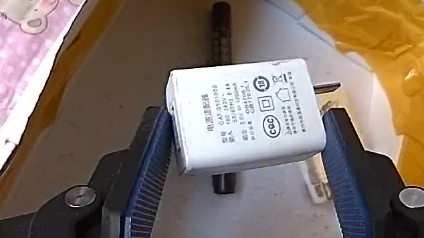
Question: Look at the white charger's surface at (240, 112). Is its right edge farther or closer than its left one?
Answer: farther

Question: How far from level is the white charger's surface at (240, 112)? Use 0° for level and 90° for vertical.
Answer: 19 degrees

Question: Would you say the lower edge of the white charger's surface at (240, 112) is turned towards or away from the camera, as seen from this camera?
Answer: towards

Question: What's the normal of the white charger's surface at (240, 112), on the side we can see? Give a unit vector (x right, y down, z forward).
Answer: x=0.11, y=-0.30, z=-0.95

